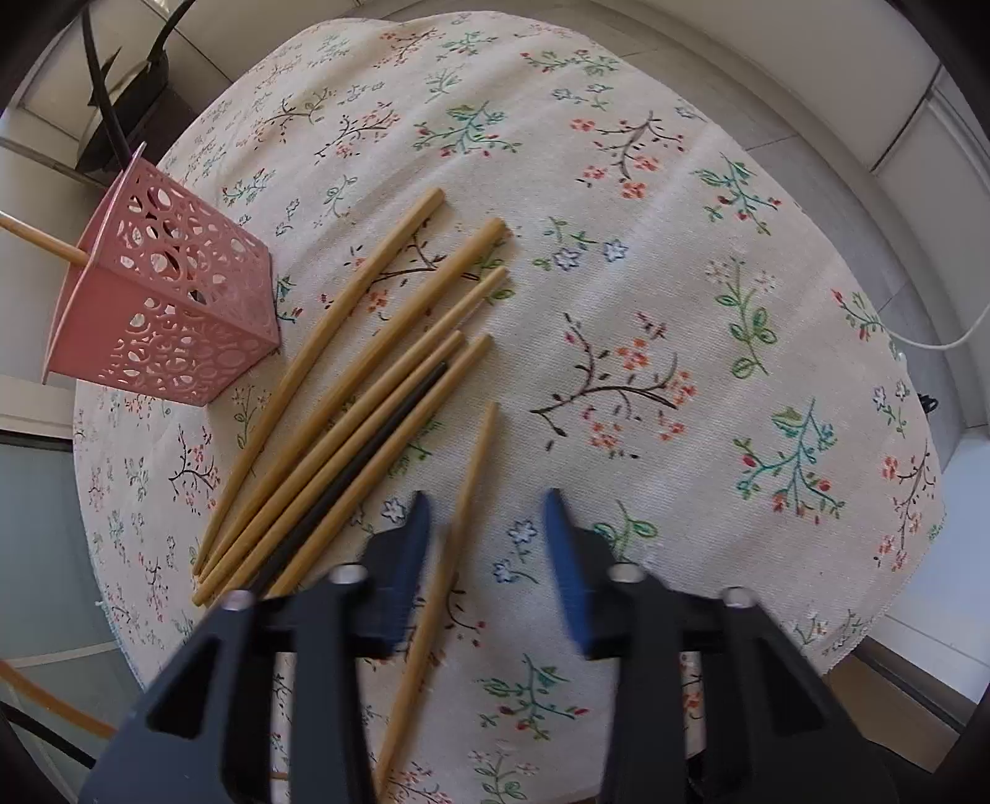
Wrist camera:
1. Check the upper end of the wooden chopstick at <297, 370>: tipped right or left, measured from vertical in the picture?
right
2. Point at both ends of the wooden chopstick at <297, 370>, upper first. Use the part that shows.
<440, 190> and <194, 574>
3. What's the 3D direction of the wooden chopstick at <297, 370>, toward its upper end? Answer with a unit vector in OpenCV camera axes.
(0.62, -0.78, -0.04)
